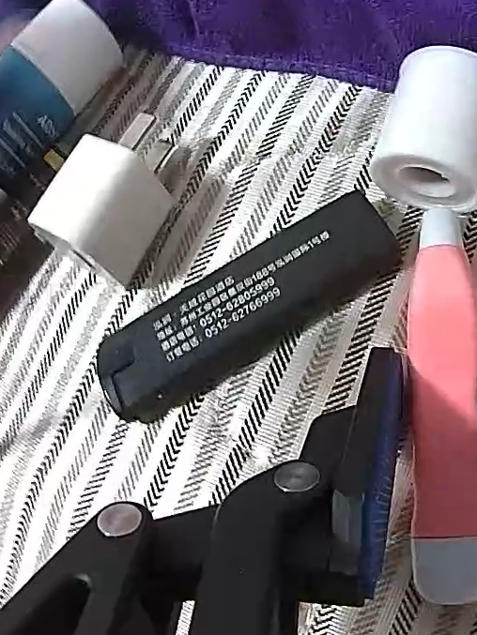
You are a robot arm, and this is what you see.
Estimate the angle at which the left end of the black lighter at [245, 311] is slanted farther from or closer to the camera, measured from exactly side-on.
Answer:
Farther by 6 deg
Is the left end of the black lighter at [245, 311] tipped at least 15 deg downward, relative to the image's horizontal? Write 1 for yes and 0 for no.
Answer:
1
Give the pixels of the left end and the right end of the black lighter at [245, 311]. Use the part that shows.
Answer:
[105, 399] and [387, 223]
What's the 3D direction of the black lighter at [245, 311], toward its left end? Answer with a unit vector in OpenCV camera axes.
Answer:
[-0.84, 0.52, 0.11]
